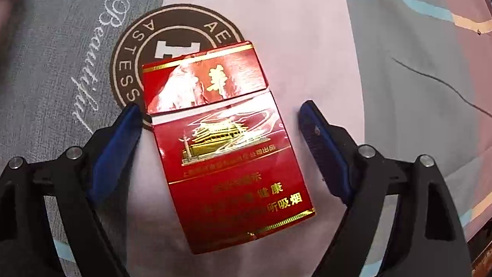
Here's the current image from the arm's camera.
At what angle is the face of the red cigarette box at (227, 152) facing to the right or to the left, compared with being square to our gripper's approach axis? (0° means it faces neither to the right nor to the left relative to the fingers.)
to the right by 1°
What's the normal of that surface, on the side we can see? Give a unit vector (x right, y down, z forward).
[0.11, -0.05, -0.99]
